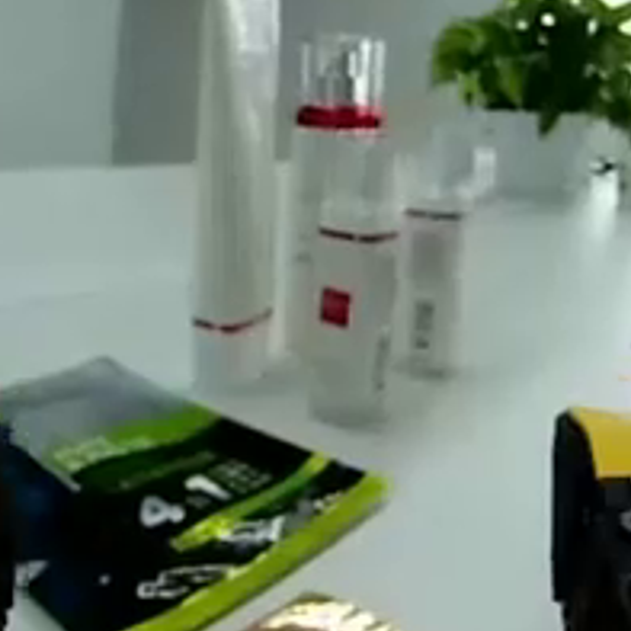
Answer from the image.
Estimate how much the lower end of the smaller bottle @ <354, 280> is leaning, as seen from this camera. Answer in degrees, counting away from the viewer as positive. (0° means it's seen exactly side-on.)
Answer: 14
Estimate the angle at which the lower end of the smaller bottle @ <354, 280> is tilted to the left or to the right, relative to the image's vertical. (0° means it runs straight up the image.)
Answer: left by 5 deg
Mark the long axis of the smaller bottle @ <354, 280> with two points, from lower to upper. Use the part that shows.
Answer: <341, 424> and <364, 135>
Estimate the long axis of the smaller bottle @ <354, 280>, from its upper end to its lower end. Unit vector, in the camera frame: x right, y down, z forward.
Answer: (-0.07, 0.96, 0.28)
